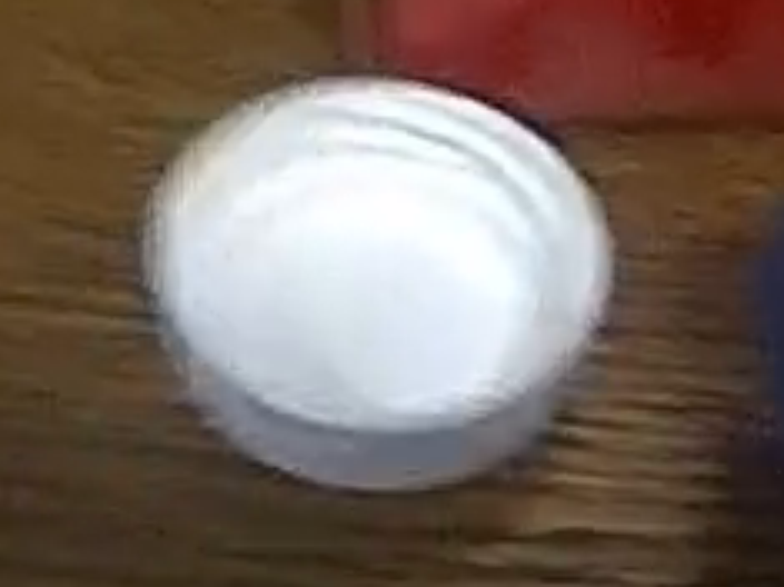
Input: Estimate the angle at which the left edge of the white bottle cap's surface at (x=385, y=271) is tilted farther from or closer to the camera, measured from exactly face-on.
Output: 4 degrees closer to the camera
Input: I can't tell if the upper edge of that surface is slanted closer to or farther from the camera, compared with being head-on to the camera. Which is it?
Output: Farther from the camera
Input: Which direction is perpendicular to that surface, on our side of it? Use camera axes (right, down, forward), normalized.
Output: [0.05, -0.54, -0.84]
